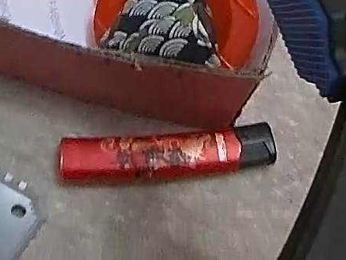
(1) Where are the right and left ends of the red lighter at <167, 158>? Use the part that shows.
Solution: <275, 141> and <57, 162>
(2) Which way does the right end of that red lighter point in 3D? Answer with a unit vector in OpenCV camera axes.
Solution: (0.99, -0.09, 0.14)
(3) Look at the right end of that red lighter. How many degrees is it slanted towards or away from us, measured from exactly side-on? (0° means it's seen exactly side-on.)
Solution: away by 8°
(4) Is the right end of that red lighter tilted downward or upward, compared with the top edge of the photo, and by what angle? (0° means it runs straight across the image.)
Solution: up by 6°
